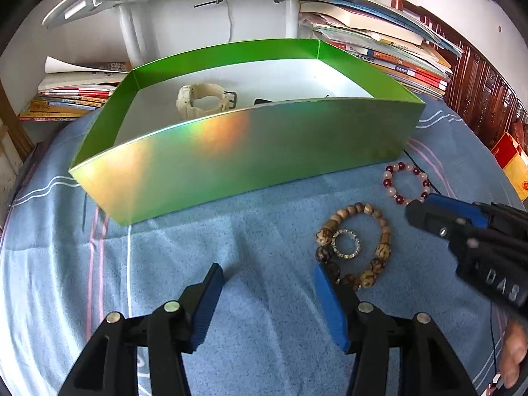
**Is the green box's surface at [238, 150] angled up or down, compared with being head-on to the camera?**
Down.

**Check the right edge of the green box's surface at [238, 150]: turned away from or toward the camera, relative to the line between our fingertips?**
Away.

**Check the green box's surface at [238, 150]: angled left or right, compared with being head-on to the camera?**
Right.

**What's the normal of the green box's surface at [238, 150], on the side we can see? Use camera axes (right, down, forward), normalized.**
x=0.29, y=0.78, z=-0.55

